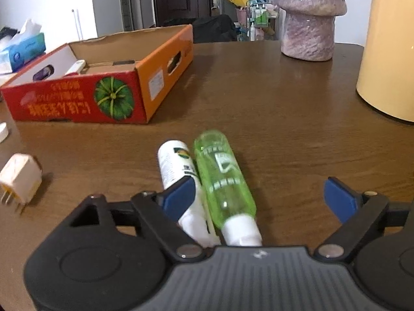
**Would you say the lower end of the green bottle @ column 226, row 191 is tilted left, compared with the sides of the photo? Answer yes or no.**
no

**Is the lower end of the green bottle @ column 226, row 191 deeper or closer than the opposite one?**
closer

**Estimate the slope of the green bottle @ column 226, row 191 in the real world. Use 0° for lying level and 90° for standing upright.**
5°

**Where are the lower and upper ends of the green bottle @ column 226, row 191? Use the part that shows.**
column 247, row 250 and column 207, row 131

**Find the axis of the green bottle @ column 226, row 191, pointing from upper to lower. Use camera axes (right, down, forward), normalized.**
[0.19, 0.71, -0.68]

